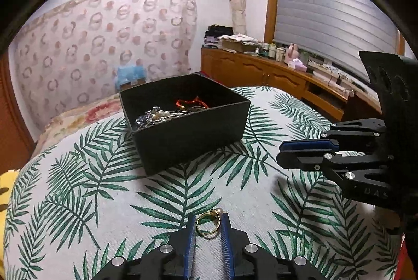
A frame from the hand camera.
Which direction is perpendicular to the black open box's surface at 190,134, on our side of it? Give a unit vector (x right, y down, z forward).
x=0.53, y=0.56, z=-0.64
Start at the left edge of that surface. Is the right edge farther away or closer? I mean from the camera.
farther away
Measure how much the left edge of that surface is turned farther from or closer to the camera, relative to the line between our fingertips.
closer by 32 deg
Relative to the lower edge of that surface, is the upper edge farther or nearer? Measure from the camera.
nearer
